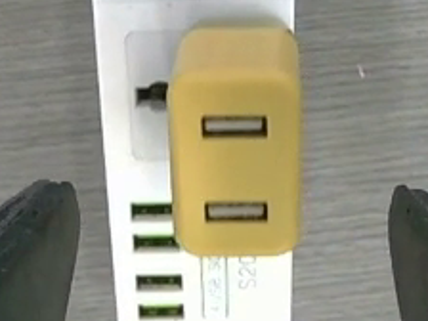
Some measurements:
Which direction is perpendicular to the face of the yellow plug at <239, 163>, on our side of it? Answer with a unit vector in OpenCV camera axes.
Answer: (-0.06, 0.40, -0.92)
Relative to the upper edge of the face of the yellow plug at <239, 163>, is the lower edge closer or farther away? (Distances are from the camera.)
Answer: farther away
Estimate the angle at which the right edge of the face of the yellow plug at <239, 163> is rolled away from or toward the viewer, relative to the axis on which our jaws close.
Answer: 2° toward
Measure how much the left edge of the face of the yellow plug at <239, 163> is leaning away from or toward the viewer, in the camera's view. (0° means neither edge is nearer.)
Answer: 2° away
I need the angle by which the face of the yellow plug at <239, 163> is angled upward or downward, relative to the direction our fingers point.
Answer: 31° up
